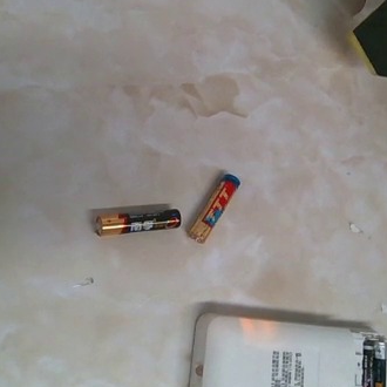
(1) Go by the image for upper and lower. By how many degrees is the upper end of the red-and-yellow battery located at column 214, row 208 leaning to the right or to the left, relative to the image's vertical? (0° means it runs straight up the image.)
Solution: 31 deg right
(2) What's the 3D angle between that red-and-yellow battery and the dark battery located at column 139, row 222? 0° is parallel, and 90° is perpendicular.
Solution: 48 deg
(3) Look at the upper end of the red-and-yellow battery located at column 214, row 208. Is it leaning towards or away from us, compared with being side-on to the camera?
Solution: Away
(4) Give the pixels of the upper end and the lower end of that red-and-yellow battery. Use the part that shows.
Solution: column 234, row 176 and column 195, row 240
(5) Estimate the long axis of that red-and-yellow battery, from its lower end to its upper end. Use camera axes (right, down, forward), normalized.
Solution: (0.51, -0.78, 0.36)
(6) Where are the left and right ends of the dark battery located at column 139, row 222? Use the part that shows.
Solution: column 96, row 227 and column 181, row 218
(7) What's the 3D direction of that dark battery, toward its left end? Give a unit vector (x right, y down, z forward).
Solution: (-0.89, 0.07, -0.46)
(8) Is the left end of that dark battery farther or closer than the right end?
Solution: Closer
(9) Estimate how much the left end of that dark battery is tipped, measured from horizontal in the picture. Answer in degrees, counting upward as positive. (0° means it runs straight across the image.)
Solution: -6
